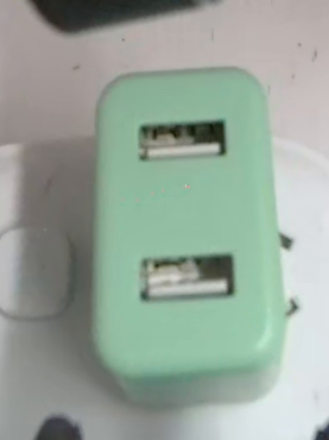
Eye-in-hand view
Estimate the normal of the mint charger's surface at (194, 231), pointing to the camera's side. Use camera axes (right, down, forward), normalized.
x=-0.05, y=-0.23, z=-0.97
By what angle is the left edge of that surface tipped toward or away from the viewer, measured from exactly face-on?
1 degree away from the viewer
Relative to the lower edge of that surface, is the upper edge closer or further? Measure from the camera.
further
